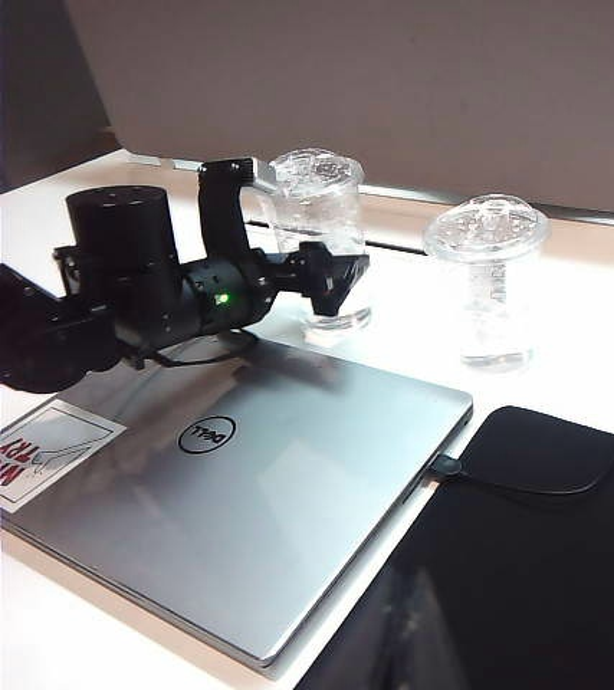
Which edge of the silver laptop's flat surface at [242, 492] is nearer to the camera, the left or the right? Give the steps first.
Normal (right, down, forward): [-0.22, -0.82, -0.53]
Result: Right.
